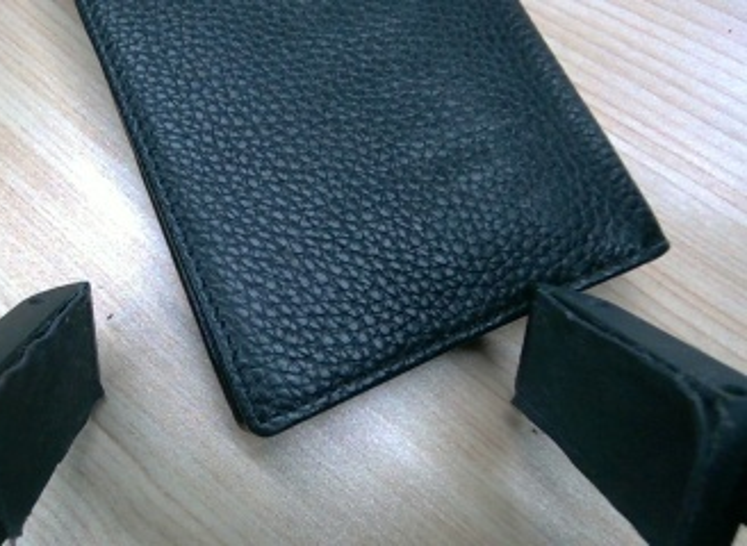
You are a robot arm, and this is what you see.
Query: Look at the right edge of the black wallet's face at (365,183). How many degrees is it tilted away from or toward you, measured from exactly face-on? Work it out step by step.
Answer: Normal (right, down, forward): x=0.20, y=-0.31, z=-0.93
Result: 11° away from me.
